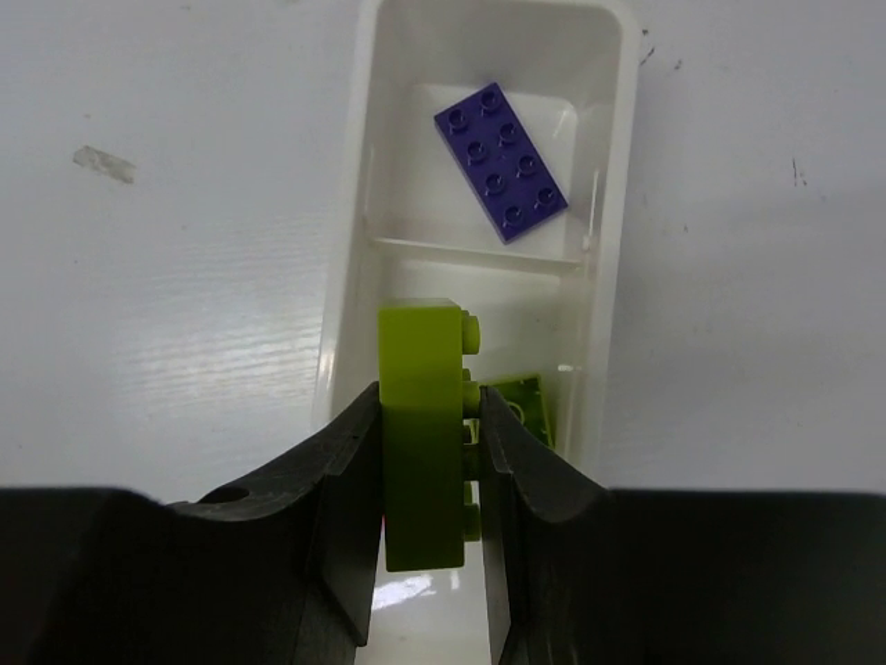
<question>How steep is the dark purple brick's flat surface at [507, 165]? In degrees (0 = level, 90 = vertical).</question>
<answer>1°</answer>
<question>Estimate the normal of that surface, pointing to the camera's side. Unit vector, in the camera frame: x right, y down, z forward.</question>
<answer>(-0.06, -0.01, -1.00)</answer>
